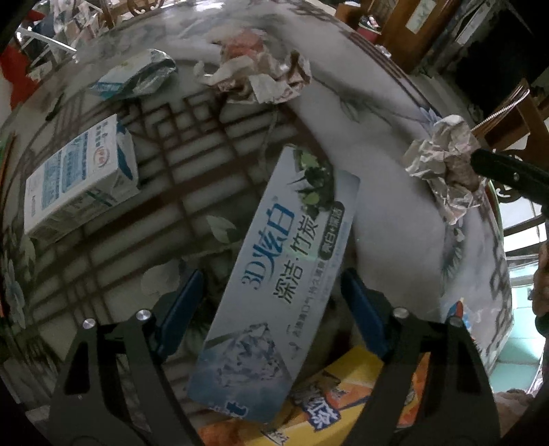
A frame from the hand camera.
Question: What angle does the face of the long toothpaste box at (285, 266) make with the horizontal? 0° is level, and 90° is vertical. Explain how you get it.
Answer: Normal (right, down, forward): x=0.14, y=-0.22, z=-0.97
Up: x=0.13, y=-0.22, z=-0.97
Result: 0 deg

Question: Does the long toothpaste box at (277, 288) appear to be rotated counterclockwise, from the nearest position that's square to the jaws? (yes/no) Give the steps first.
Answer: Ends: upper (321, 155); lower (226, 414)
Axis, lower to upper (right, down, forward): x=0.34, y=-0.90, z=0.27
Fingers: x=-0.02, y=-0.30, z=0.95
Result: No

